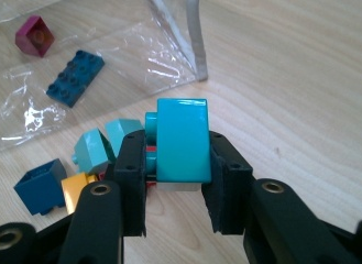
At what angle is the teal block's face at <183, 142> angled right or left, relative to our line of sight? Right by 2°
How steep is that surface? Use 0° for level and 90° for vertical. 5°
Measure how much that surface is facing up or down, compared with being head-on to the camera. Up by 18°
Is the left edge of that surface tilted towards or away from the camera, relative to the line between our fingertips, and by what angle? Away by 5°
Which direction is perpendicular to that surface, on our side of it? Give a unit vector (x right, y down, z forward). x=0.03, y=-0.35, z=-0.94
